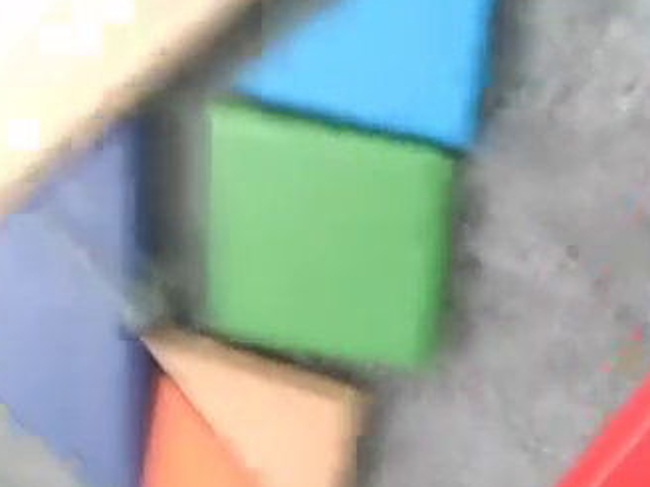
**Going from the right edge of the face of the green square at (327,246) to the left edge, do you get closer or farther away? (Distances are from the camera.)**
farther away

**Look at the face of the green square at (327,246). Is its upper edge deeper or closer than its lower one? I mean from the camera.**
closer

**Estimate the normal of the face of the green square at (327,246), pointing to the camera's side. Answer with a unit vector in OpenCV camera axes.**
(-0.21, 0.22, -0.95)

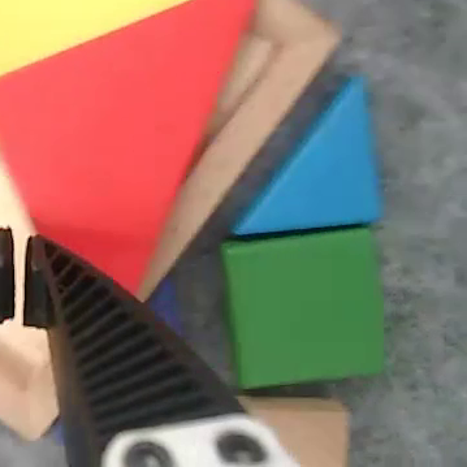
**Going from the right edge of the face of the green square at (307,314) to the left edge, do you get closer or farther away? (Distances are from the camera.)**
closer

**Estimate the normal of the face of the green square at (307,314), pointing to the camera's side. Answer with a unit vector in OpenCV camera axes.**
(0.28, 0.17, -0.94)

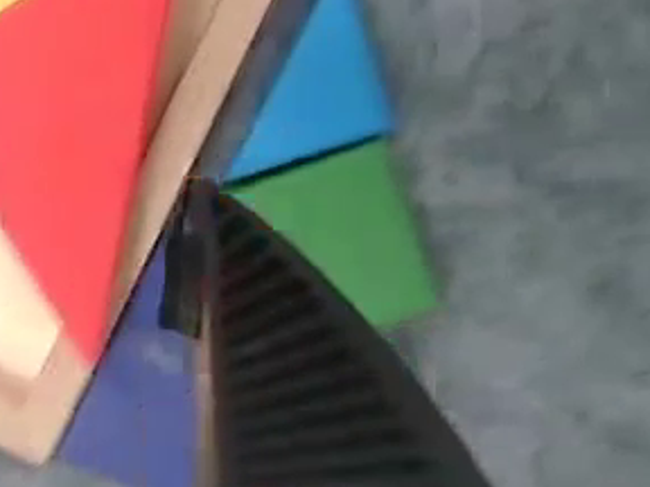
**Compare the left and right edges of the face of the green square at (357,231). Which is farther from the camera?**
right

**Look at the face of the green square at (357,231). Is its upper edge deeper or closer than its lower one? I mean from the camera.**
closer

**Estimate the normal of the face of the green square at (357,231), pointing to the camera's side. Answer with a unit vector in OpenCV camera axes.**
(0.16, 0.18, -0.97)

